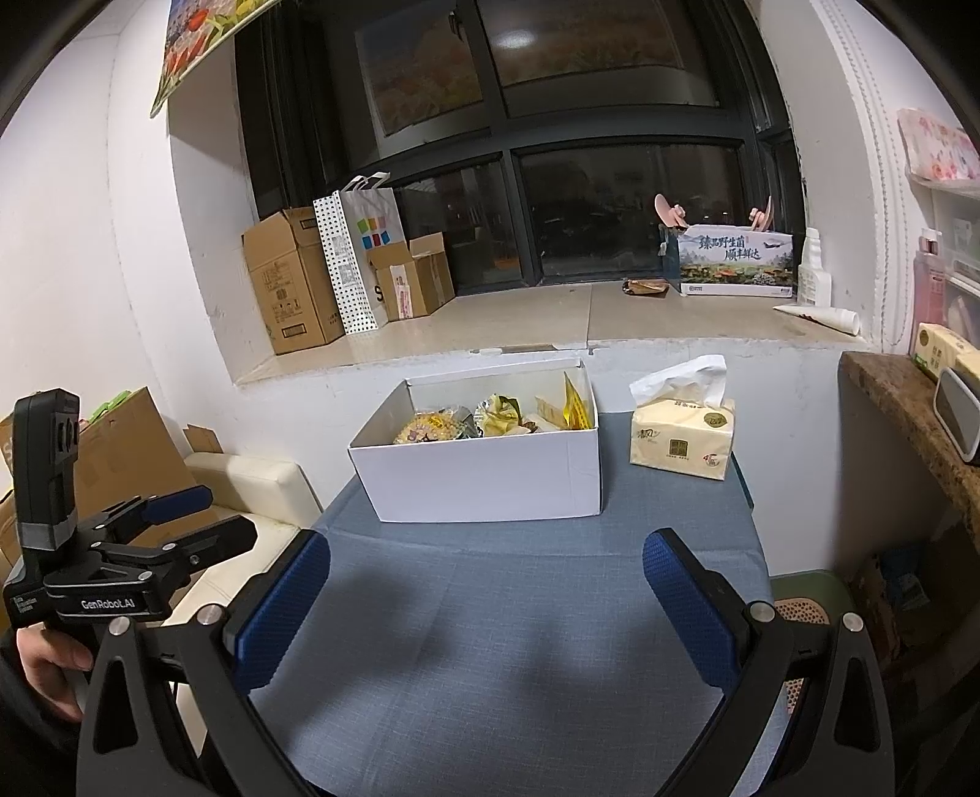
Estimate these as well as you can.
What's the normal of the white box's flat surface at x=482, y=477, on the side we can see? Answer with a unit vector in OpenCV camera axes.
[-0.14, 0.45, -0.88]

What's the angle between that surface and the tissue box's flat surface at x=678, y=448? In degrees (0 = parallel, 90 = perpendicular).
27°

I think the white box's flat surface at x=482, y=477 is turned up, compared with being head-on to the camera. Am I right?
no

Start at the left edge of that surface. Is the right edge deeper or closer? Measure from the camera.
closer

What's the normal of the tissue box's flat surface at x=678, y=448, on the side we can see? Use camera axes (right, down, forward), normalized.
[-0.56, 0.45, -0.70]

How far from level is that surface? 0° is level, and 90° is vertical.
90°

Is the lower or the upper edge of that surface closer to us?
the upper edge

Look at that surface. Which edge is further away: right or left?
the left edge

